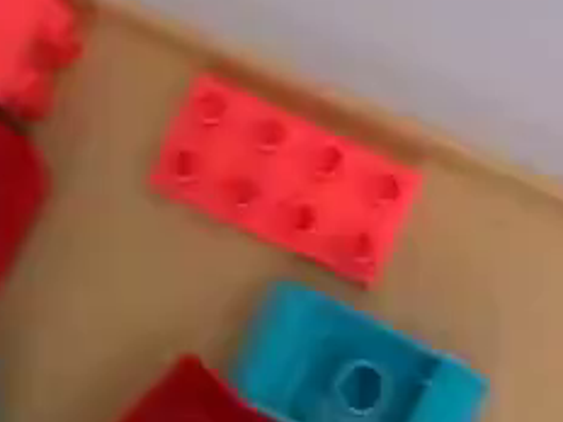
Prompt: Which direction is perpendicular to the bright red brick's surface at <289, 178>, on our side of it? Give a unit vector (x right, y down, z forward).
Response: x=0.00, y=-0.16, z=-0.99

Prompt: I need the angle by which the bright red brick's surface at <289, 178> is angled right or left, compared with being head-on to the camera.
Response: 0°

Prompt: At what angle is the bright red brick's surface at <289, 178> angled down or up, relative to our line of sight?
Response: up by 11°

